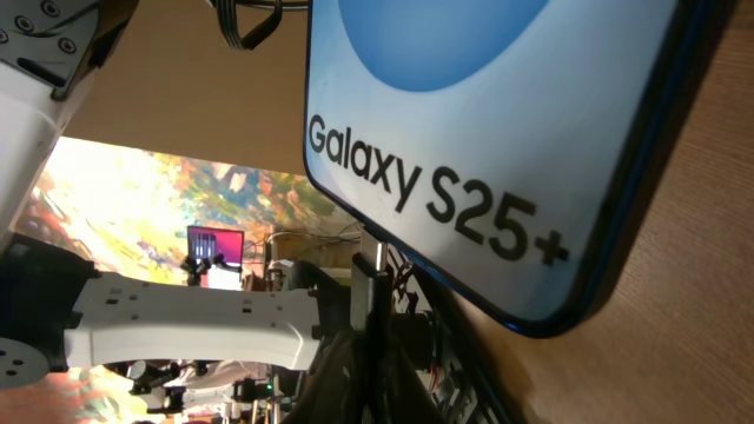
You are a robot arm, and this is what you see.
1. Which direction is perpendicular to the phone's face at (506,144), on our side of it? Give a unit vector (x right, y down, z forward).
(-0.79, 0.10, -0.60)
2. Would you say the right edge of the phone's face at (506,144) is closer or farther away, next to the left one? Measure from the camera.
Closer
